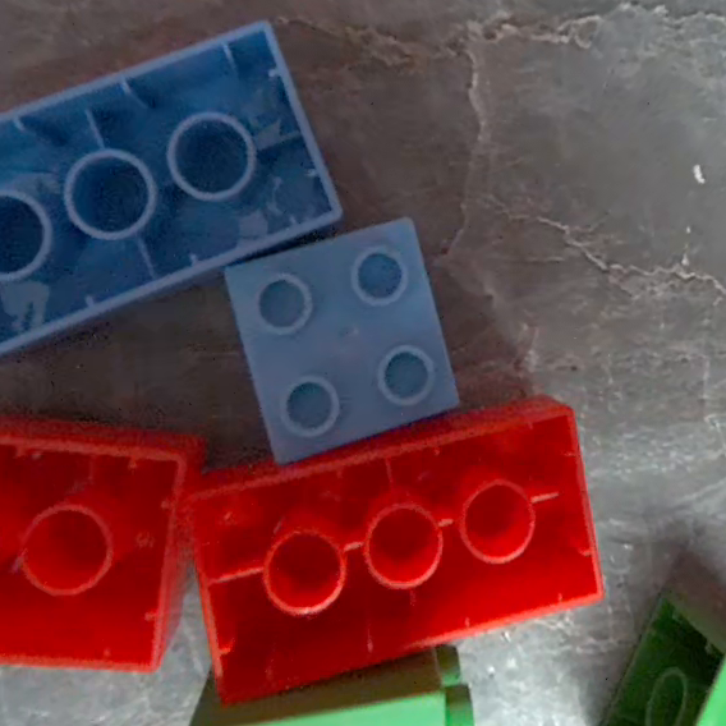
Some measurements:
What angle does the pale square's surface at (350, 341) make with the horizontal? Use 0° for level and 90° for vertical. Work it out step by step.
Normal (right, down, forward): x=0.01, y=0.09, z=-1.00
Up: x=0.01, y=0.07, z=-1.00
Result: 1°
